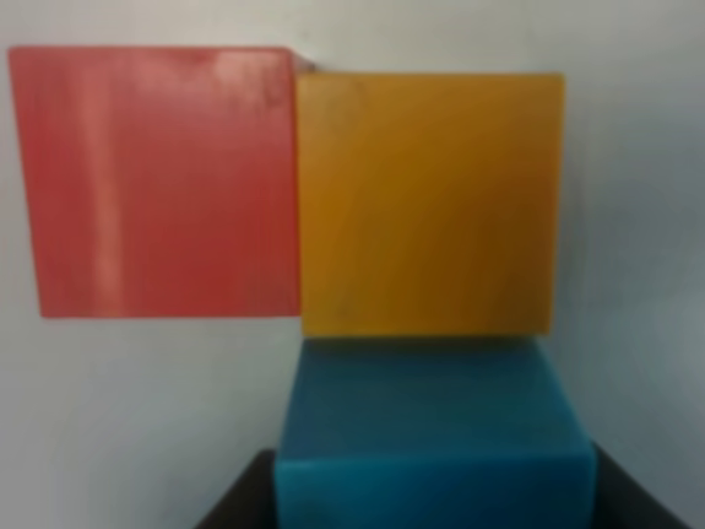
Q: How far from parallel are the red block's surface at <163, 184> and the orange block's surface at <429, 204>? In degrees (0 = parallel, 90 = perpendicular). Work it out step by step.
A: Normal (right, down, forward): x=0.02, y=0.22, z=-0.98
Other normal: x=-0.01, y=0.20, z=-0.98
Result: 2 deg
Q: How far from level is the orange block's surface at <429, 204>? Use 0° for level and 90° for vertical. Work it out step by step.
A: Normal (right, down, forward): x=-0.01, y=0.20, z=-0.98
Up: x=0.01, y=0.18, z=-0.98
Result: 2 deg
